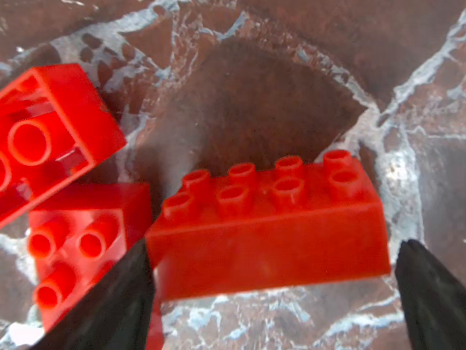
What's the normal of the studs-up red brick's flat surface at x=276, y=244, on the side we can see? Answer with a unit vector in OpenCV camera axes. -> (-0.16, 0.38, -0.91)
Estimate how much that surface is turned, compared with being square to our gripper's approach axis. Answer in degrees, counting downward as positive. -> -21
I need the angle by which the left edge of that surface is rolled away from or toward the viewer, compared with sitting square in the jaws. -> Away by 3°.
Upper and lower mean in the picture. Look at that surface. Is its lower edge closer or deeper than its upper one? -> Deeper.
